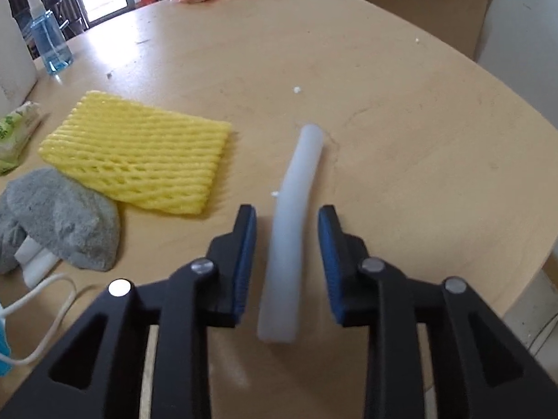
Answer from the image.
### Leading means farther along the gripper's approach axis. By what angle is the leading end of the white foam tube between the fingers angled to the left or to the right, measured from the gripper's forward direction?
To the right by 11 degrees.

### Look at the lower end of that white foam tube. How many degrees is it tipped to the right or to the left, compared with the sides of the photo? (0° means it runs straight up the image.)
To the left by 9 degrees.

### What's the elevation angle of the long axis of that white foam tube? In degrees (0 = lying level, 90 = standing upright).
4 degrees.

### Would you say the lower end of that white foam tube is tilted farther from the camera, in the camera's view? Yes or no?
No.

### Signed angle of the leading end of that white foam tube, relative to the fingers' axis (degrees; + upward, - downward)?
37

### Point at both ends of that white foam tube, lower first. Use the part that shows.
272,343 and 307,123

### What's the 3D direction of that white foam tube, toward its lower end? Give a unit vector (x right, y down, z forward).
(-0.16, 0.90, -0.40)

